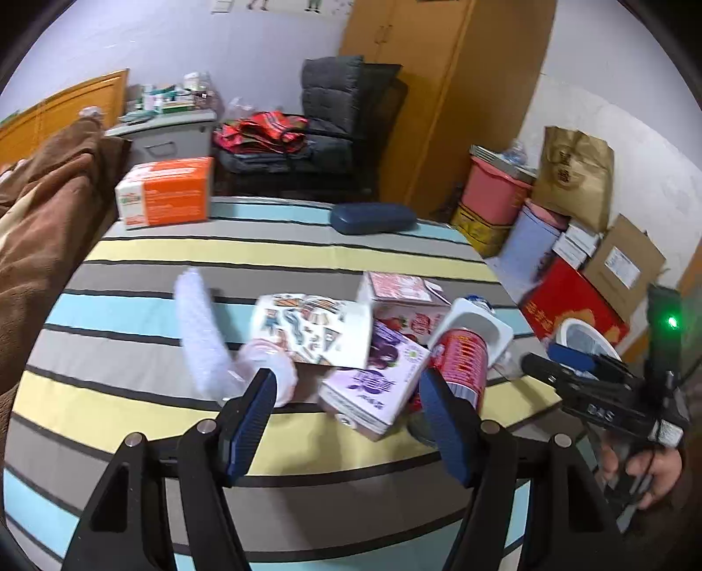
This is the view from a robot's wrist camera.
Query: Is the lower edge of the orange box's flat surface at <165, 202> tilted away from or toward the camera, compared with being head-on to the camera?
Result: away from the camera
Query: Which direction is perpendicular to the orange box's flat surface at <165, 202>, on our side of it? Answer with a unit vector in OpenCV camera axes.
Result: [0.34, 0.66, -0.67]
